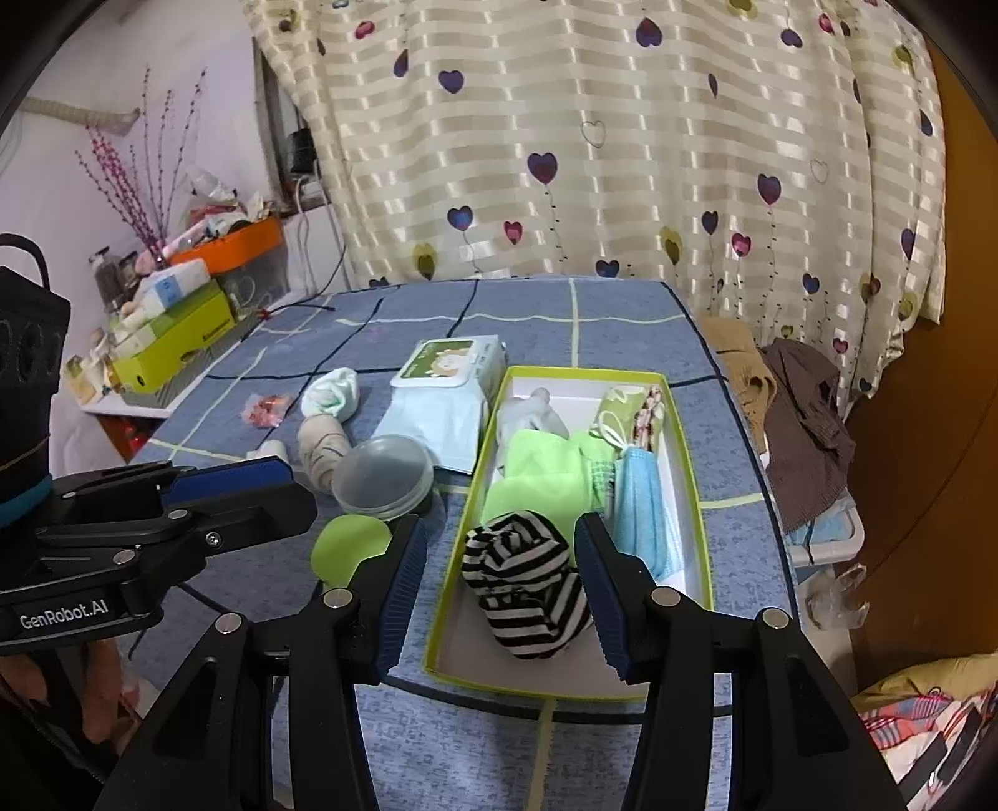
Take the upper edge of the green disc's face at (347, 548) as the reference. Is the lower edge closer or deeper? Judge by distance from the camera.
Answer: Closer.
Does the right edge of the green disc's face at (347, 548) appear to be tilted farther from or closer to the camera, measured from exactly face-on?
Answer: Closer to the camera.
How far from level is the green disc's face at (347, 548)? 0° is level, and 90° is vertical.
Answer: 1 degree.
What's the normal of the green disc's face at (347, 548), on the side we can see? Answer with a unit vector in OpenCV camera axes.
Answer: (-0.10, -0.78, -0.62)
